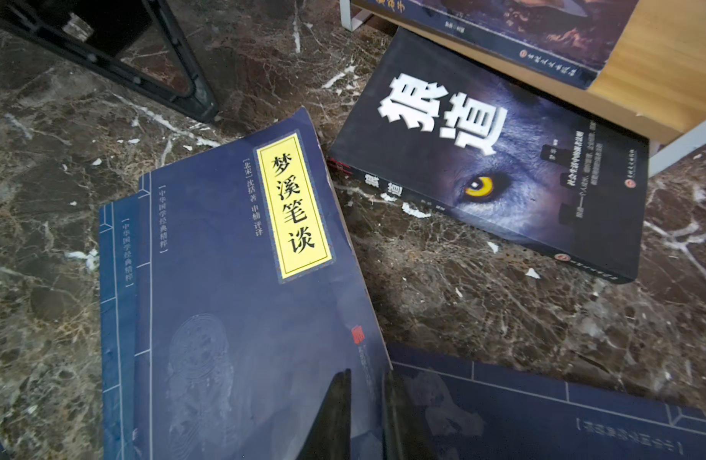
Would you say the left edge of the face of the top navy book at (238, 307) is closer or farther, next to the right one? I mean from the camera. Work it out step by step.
Normal (right, down, forward): x=-0.17, y=-0.39, z=-0.91
Result: farther
